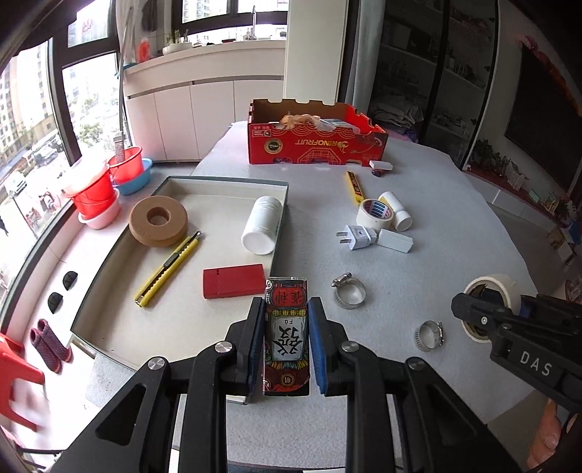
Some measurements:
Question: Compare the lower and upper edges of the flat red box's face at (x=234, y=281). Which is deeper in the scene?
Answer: The upper edge

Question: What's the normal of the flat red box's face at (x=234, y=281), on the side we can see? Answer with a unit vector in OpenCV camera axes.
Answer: x=0.12, y=-0.66, z=-0.74

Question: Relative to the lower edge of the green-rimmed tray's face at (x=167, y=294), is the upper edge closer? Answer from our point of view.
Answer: No

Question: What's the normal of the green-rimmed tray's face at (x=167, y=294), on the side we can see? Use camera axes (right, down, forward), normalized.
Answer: x=0.08, y=-0.69, z=-0.72

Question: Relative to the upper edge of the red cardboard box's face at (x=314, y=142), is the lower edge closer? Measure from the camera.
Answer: No

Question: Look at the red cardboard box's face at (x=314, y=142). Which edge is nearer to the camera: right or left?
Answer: The left edge

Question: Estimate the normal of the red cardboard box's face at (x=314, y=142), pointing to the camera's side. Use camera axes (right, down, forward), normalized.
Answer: x=0.12, y=0.74, z=-0.66

